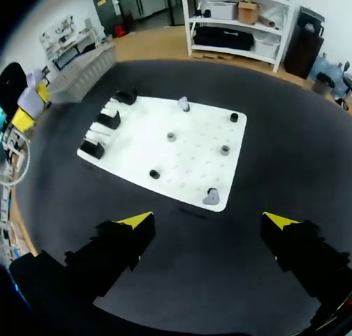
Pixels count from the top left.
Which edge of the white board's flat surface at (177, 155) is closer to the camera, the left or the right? the right edge
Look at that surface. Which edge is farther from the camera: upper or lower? the upper edge
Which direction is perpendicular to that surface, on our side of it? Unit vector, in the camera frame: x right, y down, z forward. x=-0.21, y=-0.35, z=-0.91
